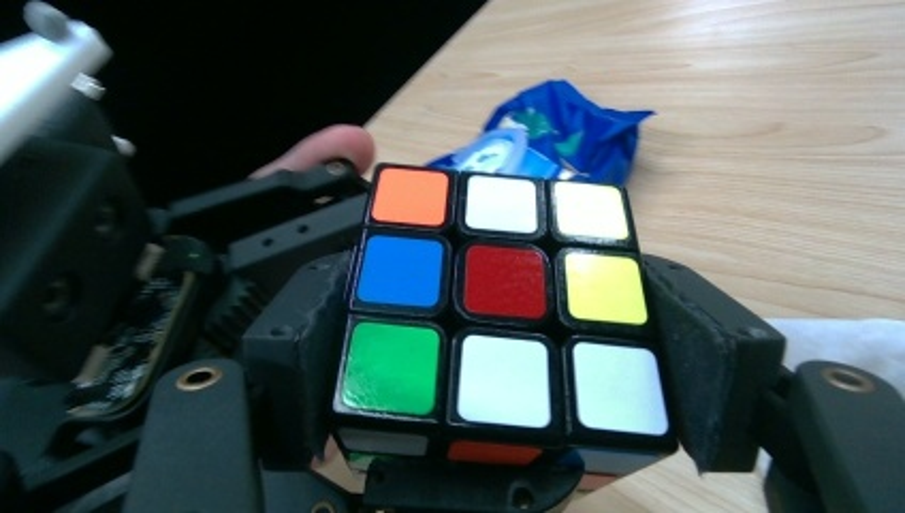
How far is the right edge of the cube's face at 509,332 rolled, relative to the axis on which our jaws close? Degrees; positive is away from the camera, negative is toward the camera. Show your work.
Normal (right, down, forward): (0.08, -0.54, -0.84)
Line between the fingertips: (1.00, 0.01, 0.01)
Result: 4

